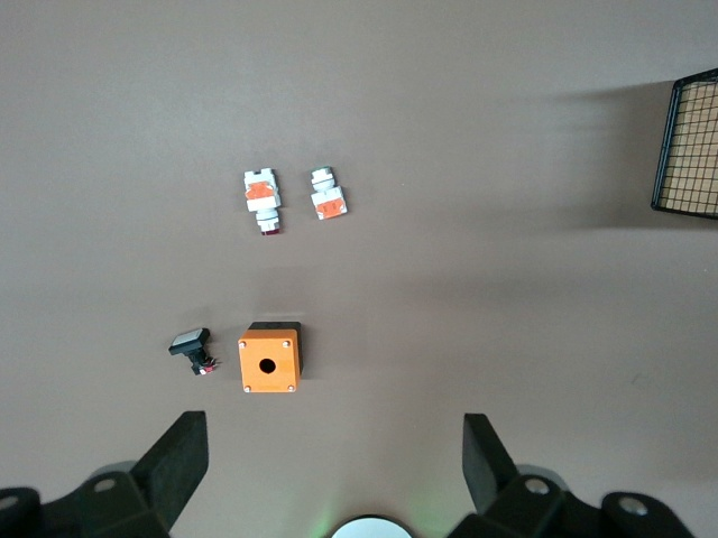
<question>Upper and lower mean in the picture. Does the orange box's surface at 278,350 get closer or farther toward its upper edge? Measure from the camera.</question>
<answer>closer</answer>
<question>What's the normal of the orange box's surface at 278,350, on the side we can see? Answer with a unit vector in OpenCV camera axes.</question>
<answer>(-0.01, 0.21, -0.98)</answer>
